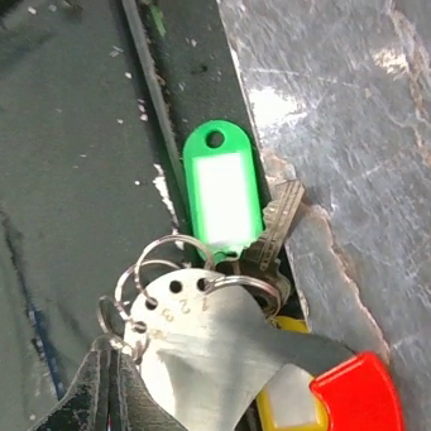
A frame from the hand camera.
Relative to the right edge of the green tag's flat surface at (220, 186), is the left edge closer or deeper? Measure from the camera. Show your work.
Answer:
Normal (right, down, forward): [-0.23, -0.04, -0.97]
Result: deeper
